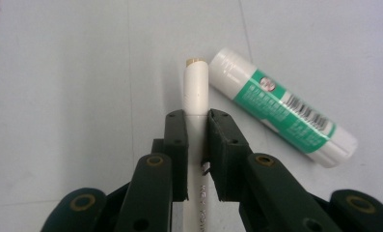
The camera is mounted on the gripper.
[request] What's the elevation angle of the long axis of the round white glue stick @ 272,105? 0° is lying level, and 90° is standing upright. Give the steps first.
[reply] Ends: right 347,160; left 211,60
Axis, left to right (right, down, forward): (0.78, 0.62, -0.12)
Up: (0.04, -0.22, -0.97)
Result: 1 degree.
